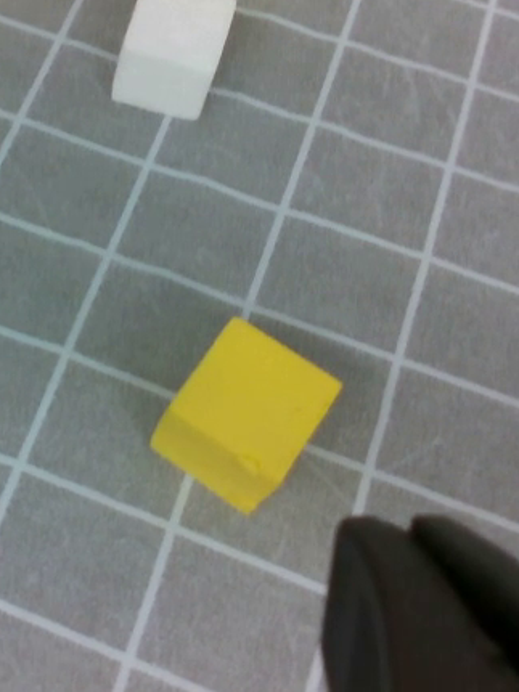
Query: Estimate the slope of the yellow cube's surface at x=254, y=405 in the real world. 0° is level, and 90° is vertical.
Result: 1 deg
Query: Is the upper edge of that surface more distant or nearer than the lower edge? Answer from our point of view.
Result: more distant
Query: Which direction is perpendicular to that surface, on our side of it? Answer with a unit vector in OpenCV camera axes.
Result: [0.24, -0.38, -0.89]
